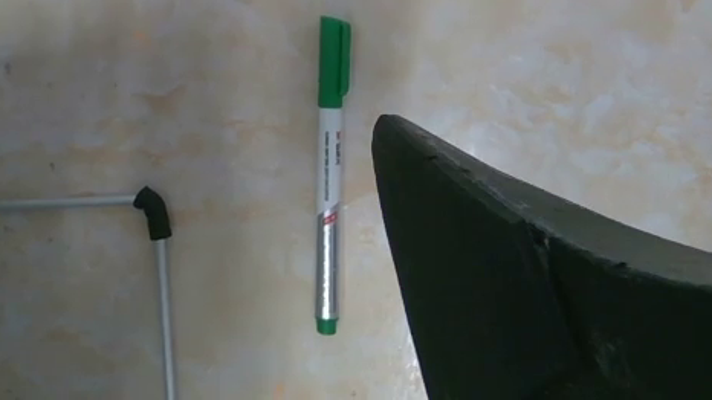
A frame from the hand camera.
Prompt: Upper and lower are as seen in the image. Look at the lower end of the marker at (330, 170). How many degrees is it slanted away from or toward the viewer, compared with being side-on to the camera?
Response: Away by 8°.

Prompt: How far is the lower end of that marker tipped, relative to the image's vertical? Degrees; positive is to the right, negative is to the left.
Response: -2

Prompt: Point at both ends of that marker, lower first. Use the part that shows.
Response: (324, 335) and (334, 17)

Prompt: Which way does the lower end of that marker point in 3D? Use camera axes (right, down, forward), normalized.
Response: x=-0.06, y=0.98, z=0.17

